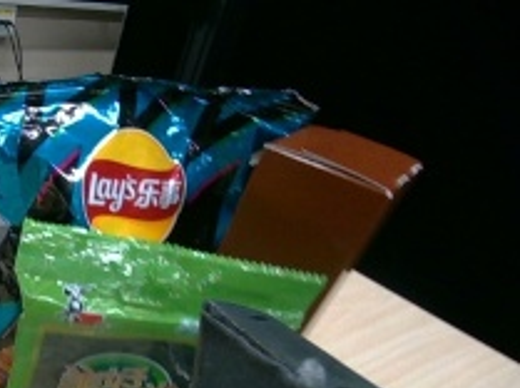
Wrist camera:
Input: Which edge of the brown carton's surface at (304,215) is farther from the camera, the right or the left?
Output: Left
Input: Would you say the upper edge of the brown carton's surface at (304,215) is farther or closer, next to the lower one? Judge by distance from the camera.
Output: Closer
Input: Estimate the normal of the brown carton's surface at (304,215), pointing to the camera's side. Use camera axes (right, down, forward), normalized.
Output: (-0.33, 0.25, -0.91)
